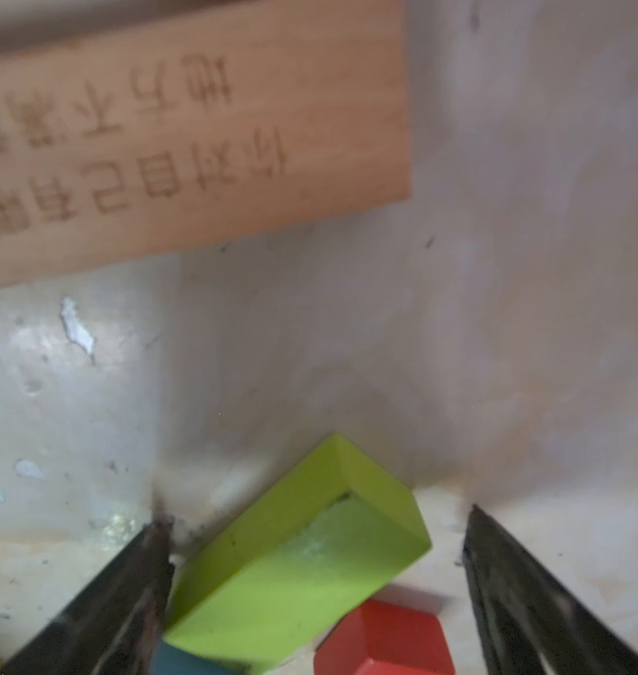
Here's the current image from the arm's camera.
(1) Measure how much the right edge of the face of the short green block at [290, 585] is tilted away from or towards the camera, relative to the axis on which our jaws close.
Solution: 6° away from the camera
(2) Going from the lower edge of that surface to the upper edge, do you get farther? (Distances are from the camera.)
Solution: no
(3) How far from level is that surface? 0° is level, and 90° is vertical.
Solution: 1°
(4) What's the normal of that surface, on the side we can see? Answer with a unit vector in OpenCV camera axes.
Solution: [0.09, 0.46, -0.88]
